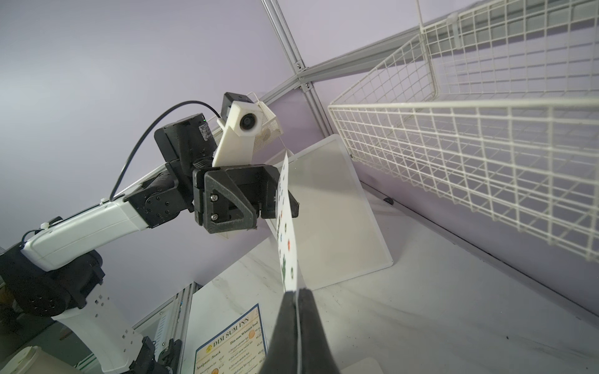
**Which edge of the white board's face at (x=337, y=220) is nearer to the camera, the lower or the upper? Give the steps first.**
Normal (right, down, forward): x=-0.16, y=0.33, z=-0.93
Result: The upper edge.

